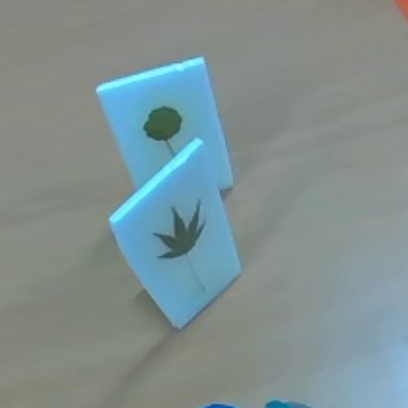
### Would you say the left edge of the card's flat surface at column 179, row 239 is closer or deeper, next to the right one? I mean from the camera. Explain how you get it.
Normal (right, down, forward): x=0.68, y=0.39, z=-0.63
Result: closer

